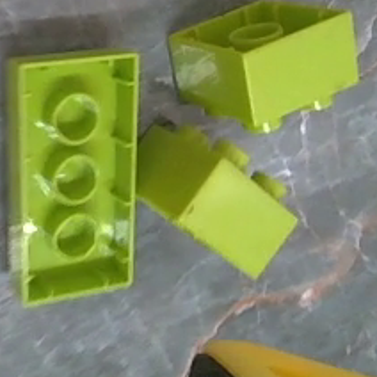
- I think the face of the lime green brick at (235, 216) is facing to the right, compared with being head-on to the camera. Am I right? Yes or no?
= Yes
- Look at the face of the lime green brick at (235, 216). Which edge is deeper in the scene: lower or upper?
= The lower edge
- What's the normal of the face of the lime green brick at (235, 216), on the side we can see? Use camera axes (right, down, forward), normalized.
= (0.56, 0.32, -0.76)
